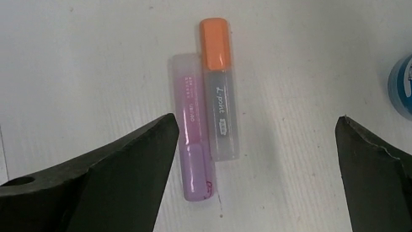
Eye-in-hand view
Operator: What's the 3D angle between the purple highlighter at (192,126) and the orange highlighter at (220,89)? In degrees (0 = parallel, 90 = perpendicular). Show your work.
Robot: Ends: upper (184,54); lower (200,200)
Axis, lower to upper (right, down, forward): [-0.12, -0.99, 0.10]
Other ends: upper (213,18); lower (227,160)
Other axis, lower to upper: [-0.11, -0.99, -0.01]
Result: 6 deg
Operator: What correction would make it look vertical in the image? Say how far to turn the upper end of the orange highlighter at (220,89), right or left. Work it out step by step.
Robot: Ends: upper (213,18); lower (227,160)
Result: turn it 6 deg right
